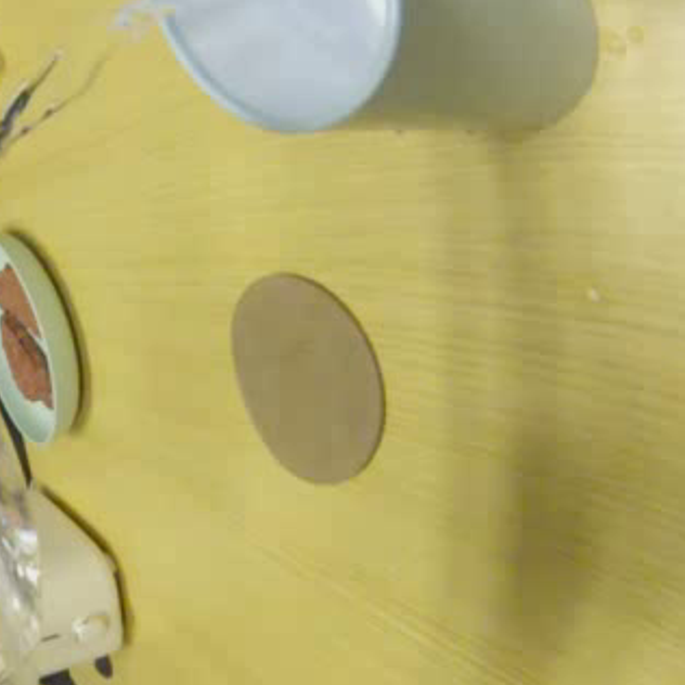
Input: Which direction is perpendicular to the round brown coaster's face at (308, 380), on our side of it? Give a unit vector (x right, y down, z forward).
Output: (-0.73, 0.21, -0.65)
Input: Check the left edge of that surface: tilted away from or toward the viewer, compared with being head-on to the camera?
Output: away
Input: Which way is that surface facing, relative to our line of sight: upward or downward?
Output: down
